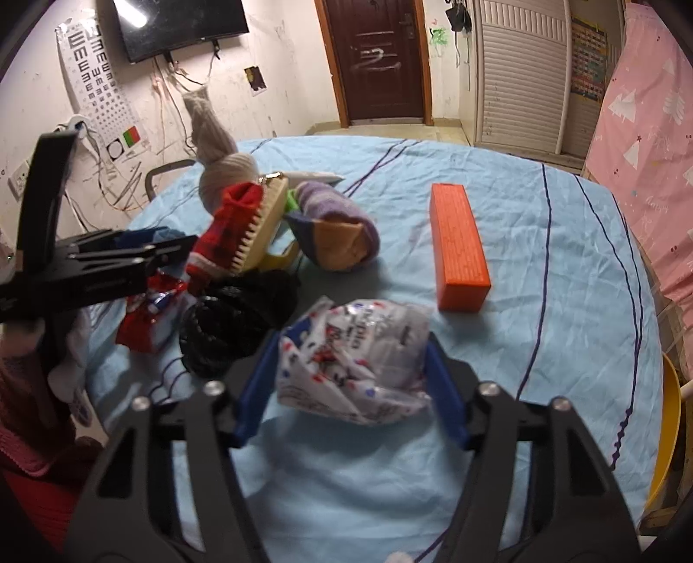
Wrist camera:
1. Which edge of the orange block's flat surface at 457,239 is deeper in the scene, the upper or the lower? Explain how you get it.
Normal (right, down, forward): (-0.16, -0.62, -0.77)
Result: The upper edge
